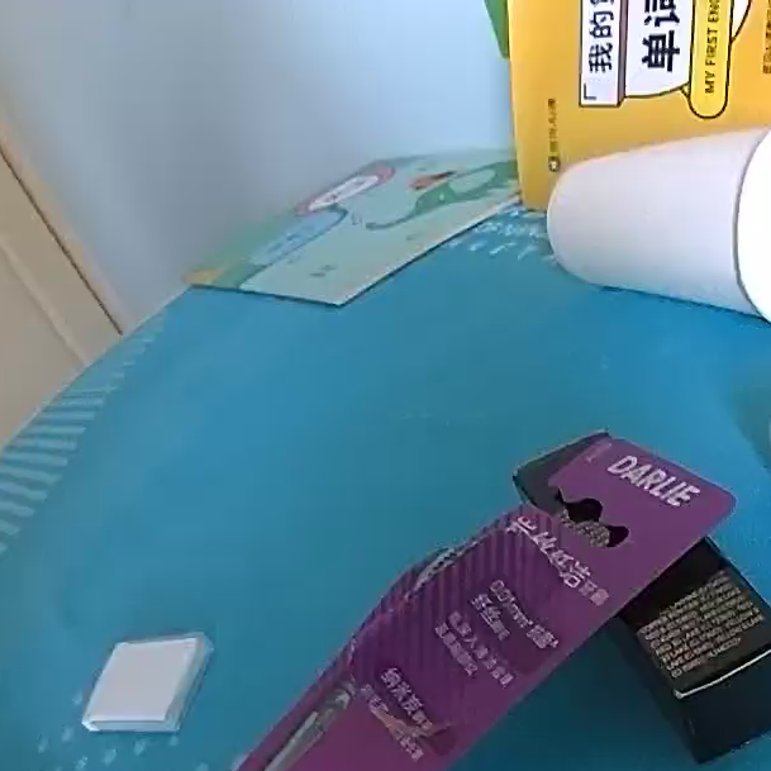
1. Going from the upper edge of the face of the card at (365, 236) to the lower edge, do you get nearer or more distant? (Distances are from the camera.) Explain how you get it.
Normal (right, down, forward): [-0.42, -0.79, -0.46]
Result: Nearer
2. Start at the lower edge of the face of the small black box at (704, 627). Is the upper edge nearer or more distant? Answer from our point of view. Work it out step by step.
Normal (right, down, forward): [-0.41, -0.78, -0.47]
Result: More distant
